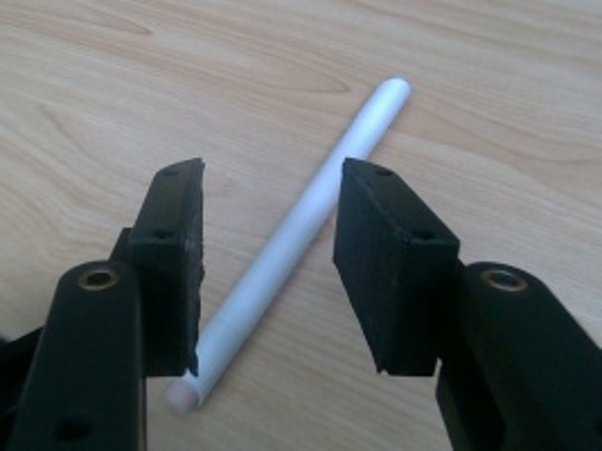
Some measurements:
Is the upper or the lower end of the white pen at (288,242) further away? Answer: upper
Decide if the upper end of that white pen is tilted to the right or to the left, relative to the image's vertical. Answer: right
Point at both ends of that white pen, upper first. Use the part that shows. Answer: (399,77) and (174,409)
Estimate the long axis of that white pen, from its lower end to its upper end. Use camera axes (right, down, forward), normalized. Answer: [0.52, -0.78, 0.35]
